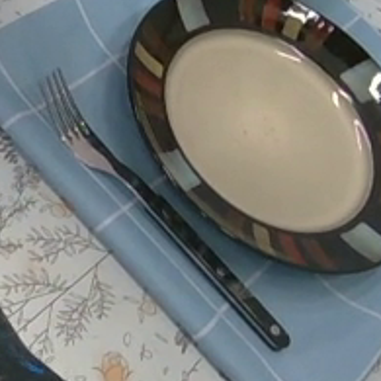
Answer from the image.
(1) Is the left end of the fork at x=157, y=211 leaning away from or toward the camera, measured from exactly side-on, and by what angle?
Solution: 1° away.
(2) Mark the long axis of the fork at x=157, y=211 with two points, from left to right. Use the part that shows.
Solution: x=35, y=89 and x=289, y=343
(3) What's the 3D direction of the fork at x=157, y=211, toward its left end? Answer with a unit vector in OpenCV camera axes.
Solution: [-0.70, -0.72, 0.00]
